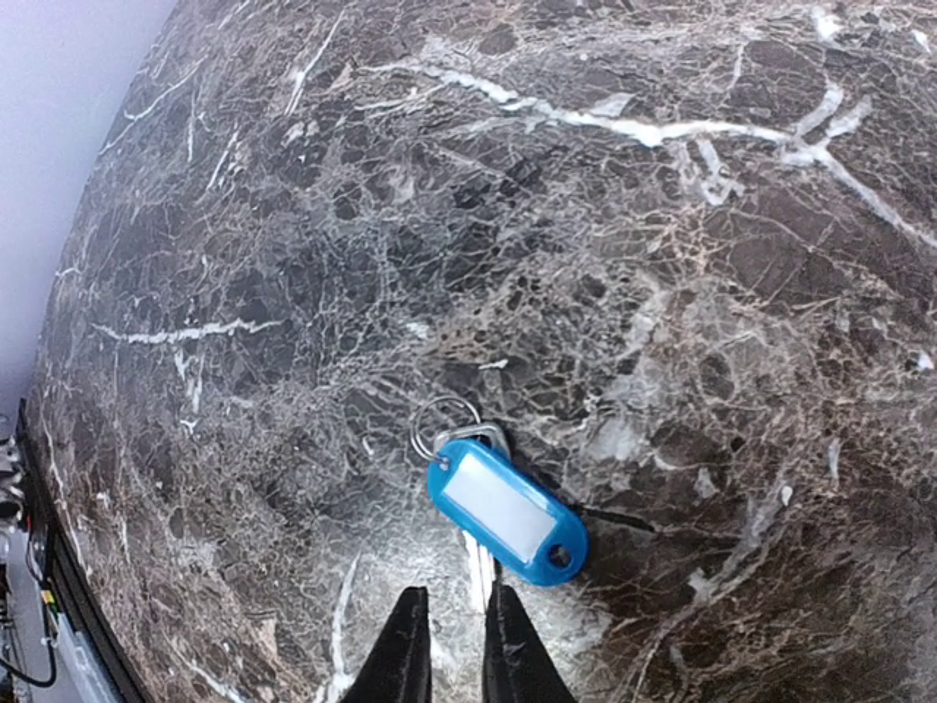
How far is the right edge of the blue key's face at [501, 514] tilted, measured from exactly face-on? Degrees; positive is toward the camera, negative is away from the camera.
25
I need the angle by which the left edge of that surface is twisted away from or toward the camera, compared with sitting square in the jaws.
29 degrees away from the camera
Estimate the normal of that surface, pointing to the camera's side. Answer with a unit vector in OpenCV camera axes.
x=-0.47, y=-0.17, z=-0.86
